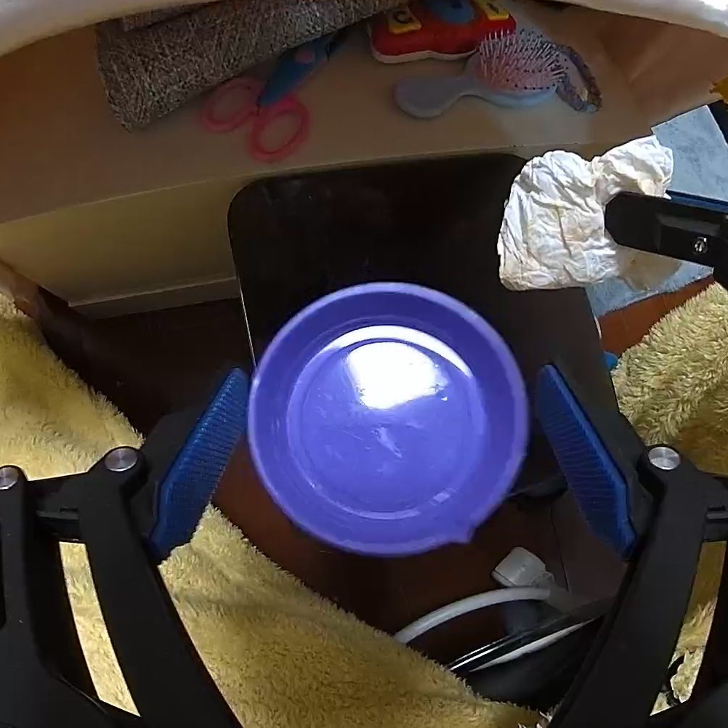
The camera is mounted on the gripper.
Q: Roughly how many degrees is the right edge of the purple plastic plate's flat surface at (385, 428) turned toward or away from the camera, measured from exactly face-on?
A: 1 deg toward the camera
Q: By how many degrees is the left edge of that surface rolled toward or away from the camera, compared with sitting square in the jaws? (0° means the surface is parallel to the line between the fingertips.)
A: 1 deg away from the camera
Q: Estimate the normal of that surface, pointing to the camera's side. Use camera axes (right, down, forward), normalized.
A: x=-0.07, y=-0.19, z=-0.98
